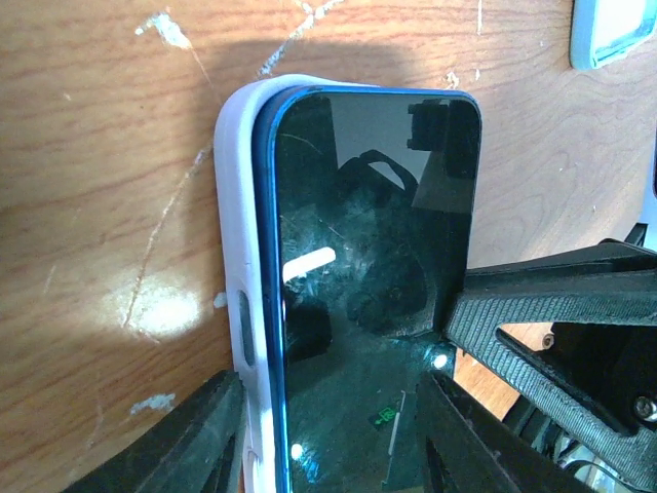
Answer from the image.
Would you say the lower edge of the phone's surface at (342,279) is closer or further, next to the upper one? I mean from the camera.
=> further
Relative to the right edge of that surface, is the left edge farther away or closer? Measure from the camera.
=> closer
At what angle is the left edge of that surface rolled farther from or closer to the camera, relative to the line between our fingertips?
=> closer by 37°
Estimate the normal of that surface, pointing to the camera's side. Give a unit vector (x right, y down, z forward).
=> x=0.59, y=0.23, z=-0.77
